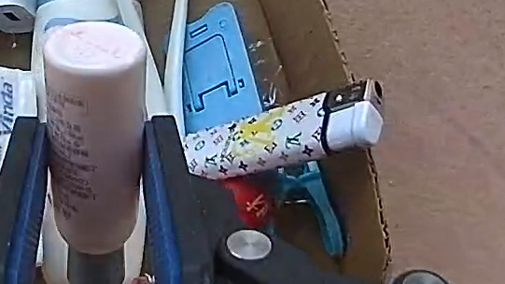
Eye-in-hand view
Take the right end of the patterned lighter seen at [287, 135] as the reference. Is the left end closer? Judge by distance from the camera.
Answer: No.
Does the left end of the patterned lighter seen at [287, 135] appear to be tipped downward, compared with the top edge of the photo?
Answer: Yes.
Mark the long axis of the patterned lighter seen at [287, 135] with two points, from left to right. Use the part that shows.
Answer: [187, 165] and [385, 102]
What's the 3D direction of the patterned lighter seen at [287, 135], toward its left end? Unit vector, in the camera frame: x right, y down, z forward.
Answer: (-0.76, 0.23, 0.61)
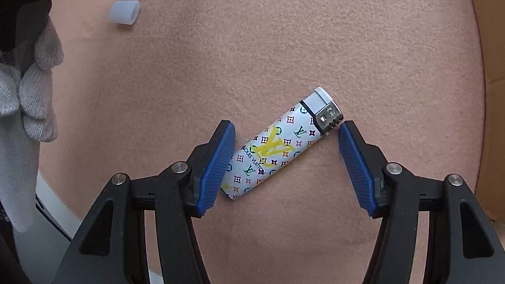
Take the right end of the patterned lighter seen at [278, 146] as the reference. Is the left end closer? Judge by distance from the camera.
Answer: No.
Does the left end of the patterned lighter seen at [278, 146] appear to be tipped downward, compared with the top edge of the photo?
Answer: Yes.
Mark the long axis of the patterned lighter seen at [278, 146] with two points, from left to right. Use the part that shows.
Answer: [221, 190] and [333, 98]
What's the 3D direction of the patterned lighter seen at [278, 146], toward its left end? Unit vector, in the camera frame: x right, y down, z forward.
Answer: (-0.75, 0.62, 0.20)
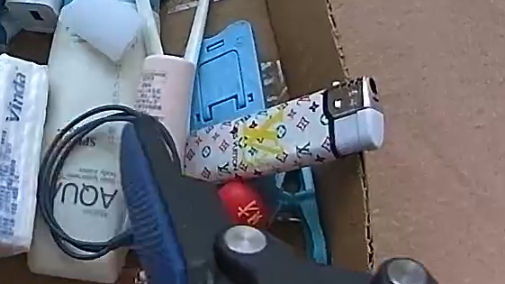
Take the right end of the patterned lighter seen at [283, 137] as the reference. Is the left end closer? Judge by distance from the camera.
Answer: No.
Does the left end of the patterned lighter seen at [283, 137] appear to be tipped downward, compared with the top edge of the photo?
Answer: Yes.
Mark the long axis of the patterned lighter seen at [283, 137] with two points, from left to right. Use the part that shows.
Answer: [182, 165] and [381, 105]
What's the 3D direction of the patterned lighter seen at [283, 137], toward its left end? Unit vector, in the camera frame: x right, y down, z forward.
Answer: (-0.76, 0.20, 0.62)
